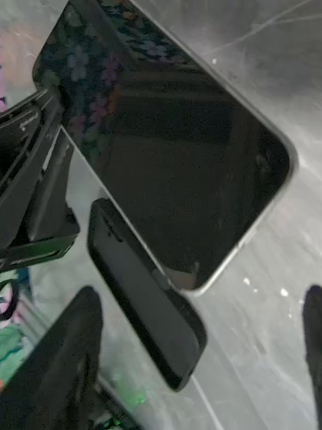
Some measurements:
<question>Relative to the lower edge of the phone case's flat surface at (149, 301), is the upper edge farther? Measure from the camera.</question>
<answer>no</answer>
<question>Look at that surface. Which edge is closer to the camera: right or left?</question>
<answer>right</answer>
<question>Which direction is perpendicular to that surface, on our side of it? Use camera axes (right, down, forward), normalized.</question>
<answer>[-0.77, 0.40, -0.50]</answer>
